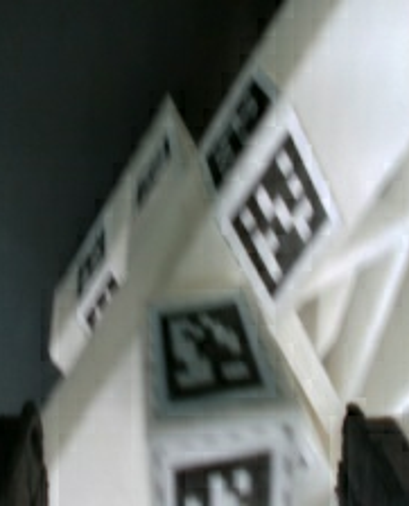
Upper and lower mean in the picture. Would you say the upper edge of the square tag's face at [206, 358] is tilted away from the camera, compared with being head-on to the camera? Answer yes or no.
yes

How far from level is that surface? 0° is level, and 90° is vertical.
90°

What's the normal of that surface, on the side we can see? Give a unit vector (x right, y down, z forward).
[0.01, -0.90, -0.44]

